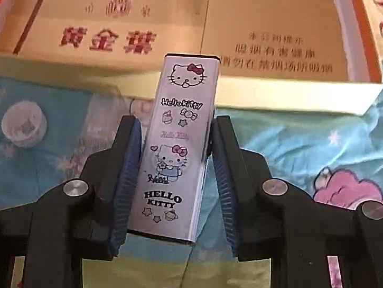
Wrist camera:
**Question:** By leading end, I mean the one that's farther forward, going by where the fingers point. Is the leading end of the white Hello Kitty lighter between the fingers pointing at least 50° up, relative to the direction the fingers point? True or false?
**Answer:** False.

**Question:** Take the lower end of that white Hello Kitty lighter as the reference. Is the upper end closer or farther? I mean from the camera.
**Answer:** Farther.

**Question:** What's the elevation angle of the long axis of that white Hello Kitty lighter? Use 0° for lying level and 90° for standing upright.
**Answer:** 5°.

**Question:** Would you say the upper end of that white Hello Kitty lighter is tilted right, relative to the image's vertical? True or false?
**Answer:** True.

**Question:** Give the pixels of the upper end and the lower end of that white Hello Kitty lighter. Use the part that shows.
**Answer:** (191,53) and (161,238)

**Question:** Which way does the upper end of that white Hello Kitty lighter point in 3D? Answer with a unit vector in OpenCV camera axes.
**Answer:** [0.13, -0.94, 0.30]

